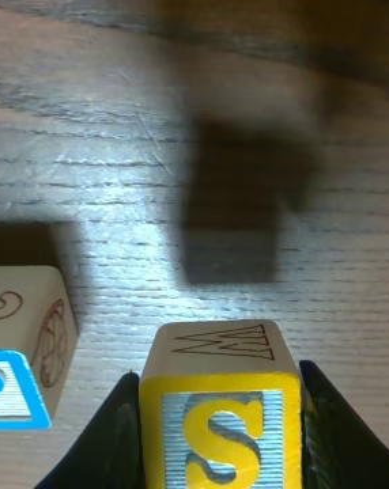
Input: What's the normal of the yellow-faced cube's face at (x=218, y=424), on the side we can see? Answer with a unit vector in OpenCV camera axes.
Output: [-0.01, 0.14, -0.99]
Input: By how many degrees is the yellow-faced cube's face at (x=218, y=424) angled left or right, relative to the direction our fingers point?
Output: right by 1 degree
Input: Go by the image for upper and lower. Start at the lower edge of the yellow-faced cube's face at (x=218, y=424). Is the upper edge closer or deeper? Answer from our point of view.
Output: closer
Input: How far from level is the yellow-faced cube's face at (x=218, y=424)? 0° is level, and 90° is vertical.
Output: 27 degrees
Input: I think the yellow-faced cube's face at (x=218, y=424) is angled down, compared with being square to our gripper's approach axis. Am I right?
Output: no
